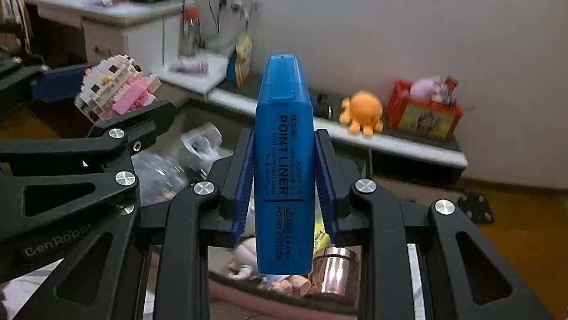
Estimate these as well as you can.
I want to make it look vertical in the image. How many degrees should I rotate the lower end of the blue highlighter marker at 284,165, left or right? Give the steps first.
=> Ends: lower 284,274; upper 284,54
Result: 0 degrees
